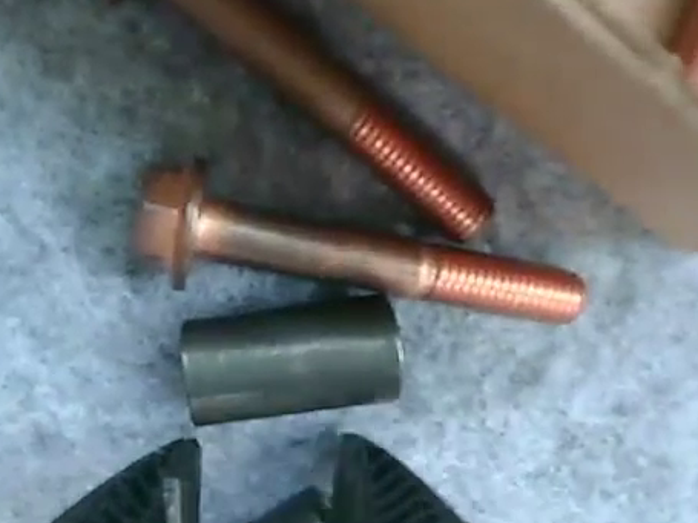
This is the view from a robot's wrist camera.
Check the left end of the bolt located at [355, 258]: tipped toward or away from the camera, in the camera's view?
Toward
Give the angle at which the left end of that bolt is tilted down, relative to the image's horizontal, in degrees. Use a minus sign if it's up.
-11
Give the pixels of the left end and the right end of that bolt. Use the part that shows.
[135, 217] and [586, 301]
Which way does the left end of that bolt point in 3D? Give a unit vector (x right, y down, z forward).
x=-0.96, y=-0.18, z=-0.21
